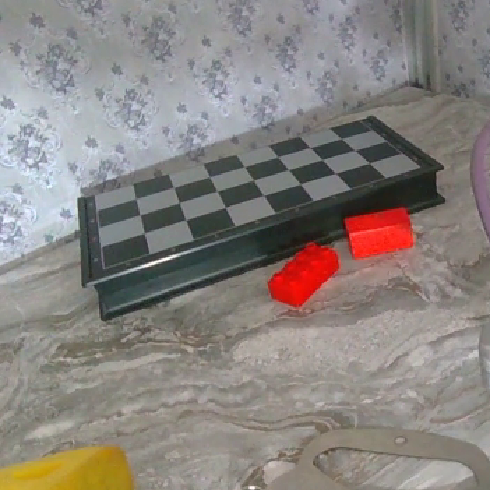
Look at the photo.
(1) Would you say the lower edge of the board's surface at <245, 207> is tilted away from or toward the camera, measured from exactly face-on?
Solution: Toward the camera
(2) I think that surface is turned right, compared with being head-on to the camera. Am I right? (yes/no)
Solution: No
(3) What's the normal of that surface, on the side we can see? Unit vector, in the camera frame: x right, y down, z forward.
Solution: [-0.24, -0.82, -0.53]
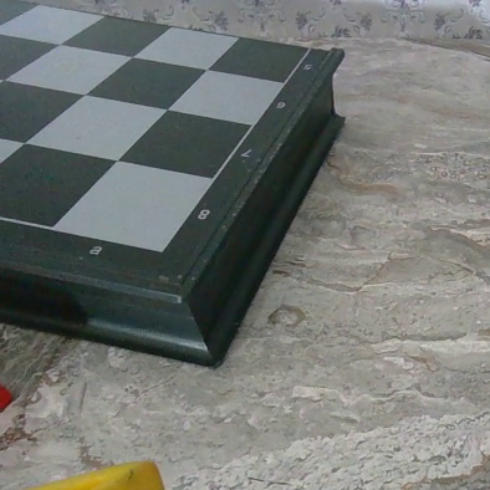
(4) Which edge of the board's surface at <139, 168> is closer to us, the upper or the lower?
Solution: The lower edge
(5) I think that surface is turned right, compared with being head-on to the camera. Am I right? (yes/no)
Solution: No
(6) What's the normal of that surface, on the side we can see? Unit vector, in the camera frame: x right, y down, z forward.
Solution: [-0.16, -0.71, -0.69]
